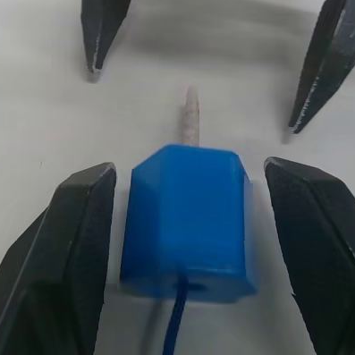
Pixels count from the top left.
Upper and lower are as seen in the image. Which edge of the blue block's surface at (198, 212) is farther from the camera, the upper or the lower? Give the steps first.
Normal (right, down, forward): (0.09, -0.43, -0.90)
Result: upper
